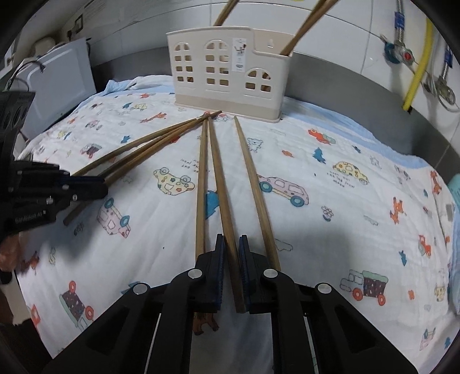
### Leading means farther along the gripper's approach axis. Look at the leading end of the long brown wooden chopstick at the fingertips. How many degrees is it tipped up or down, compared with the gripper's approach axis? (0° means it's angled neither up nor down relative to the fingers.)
37° up.

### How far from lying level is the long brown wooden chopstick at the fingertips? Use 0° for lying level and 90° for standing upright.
0°.

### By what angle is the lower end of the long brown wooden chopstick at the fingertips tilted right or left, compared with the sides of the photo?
9° right.

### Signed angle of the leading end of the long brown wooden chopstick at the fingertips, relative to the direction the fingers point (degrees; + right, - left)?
-11

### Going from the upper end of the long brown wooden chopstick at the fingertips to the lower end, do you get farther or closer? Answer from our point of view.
Closer.

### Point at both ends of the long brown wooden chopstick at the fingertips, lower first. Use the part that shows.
<242, 313> and <210, 118>

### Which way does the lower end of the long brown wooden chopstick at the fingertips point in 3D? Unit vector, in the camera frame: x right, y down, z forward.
[0.15, 0.74, -0.65]

